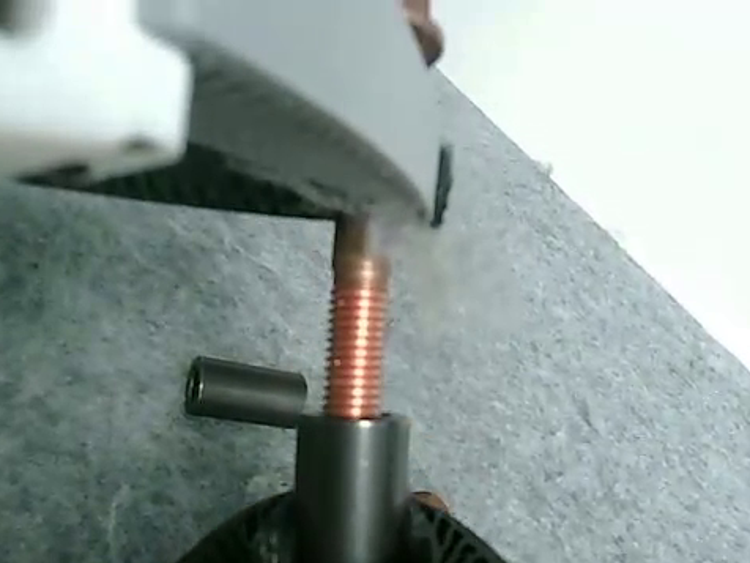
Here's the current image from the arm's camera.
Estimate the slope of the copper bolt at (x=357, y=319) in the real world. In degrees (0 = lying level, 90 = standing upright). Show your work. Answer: Ends: upper (x=362, y=217); lower (x=352, y=419)
Axis, lower to upper (right, down, forward): x=0.05, y=-1.00, z=0.01
Up: x=0.46, y=-0.68, z=-0.57
Result: 44 deg.
